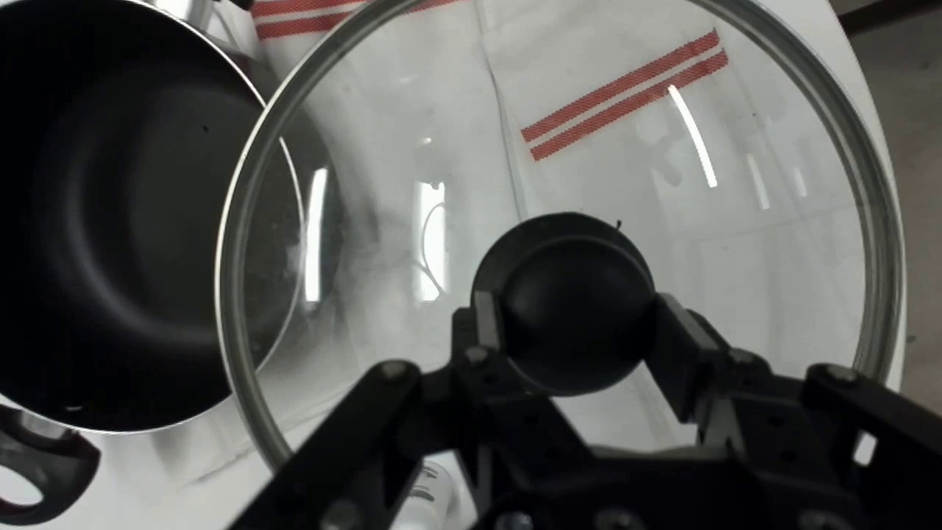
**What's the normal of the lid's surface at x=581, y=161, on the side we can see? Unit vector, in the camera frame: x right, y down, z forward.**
x=-0.04, y=0.13, z=-0.99

